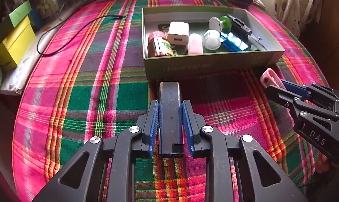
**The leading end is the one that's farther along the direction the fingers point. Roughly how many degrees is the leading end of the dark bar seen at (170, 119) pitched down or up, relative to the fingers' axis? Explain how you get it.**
Ends: upper (169, 81); lower (171, 157)
Axis, lower to upper (right, down, forward): x=-0.02, y=-0.85, z=0.52
Fingers: x=-0.01, y=-0.48, z=0.88
Result: 30° up

